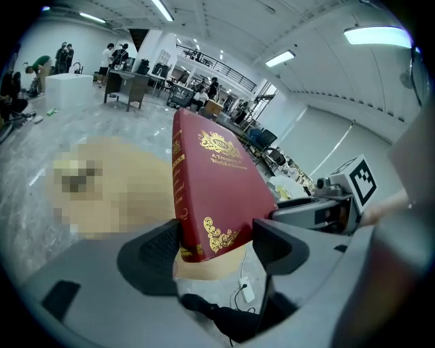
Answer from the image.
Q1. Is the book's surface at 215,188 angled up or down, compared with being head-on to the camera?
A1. up

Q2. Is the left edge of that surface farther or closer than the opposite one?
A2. closer

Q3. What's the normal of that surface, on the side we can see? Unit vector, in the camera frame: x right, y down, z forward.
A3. (0.54, -0.57, -0.62)

